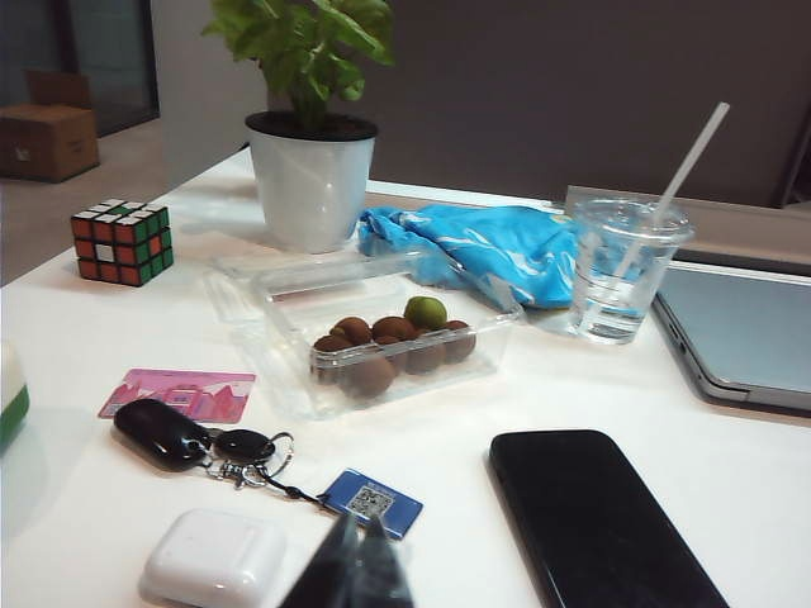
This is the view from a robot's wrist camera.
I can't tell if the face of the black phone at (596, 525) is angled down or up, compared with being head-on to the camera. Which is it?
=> Up.
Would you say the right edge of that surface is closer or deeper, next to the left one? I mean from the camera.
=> Deeper.
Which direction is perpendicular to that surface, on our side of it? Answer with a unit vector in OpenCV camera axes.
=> (0.09, -0.88, -0.46)
